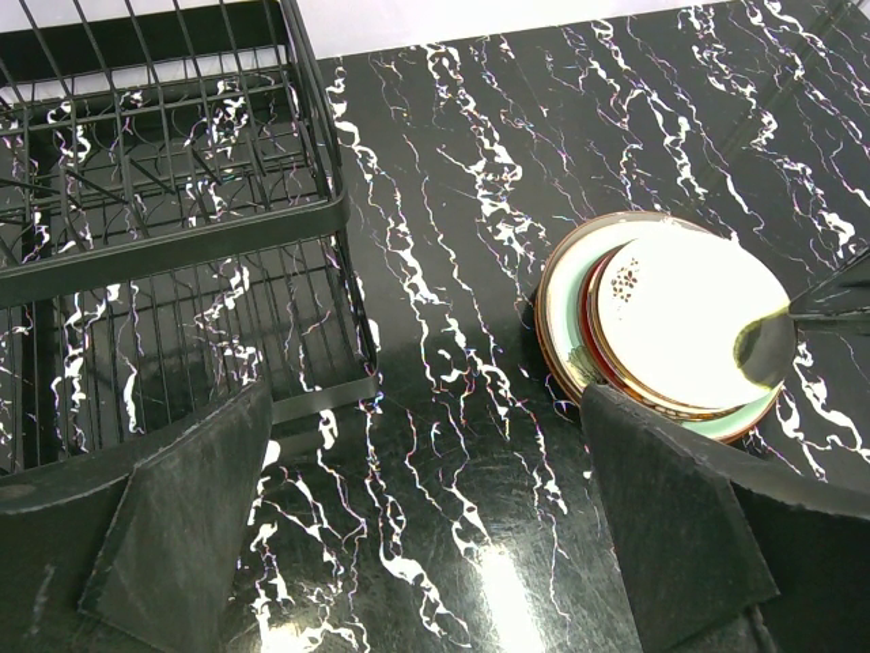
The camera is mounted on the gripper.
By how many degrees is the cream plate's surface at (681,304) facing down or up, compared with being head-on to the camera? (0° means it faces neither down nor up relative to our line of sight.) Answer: 20° up
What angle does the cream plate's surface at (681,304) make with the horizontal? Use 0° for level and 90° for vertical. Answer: 11°
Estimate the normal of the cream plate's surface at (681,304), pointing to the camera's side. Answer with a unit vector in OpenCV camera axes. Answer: (-0.05, -0.29, -0.96)
